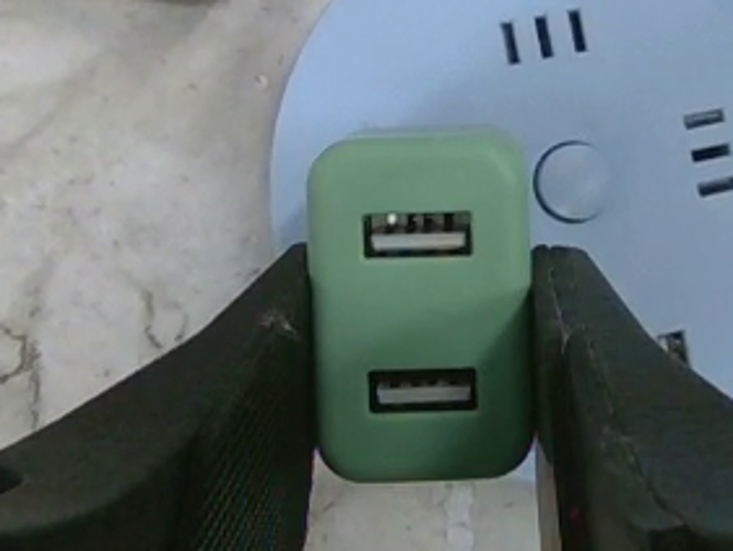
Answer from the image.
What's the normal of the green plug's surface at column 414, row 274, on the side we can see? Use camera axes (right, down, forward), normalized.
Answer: (-0.08, 0.10, -0.99)
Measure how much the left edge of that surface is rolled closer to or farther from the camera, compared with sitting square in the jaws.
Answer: 0 deg
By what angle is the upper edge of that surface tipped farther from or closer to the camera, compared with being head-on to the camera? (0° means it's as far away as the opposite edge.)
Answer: closer to the camera by 6 deg
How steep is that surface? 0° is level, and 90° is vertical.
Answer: 9 deg
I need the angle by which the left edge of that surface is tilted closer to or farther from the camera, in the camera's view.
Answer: farther from the camera by 2 deg
